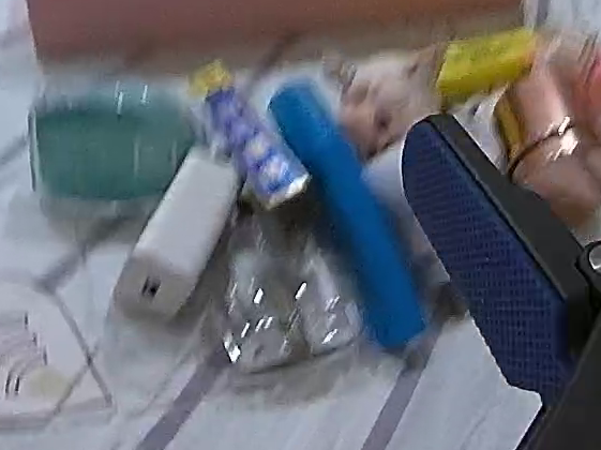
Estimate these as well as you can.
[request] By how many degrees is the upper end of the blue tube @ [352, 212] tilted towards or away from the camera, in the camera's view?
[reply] 8° away
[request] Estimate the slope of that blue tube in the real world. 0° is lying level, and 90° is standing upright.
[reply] 24°
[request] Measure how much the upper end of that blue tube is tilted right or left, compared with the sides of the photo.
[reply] 26° left
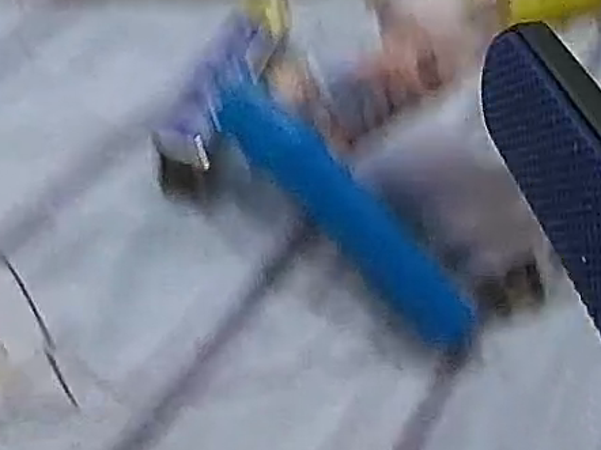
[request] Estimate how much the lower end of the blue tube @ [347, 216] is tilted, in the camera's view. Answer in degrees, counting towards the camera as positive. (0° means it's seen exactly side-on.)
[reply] 10
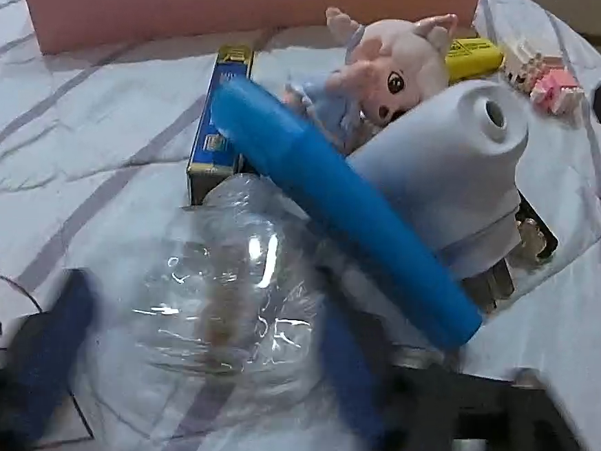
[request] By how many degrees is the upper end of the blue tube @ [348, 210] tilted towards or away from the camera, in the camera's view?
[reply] 4° away
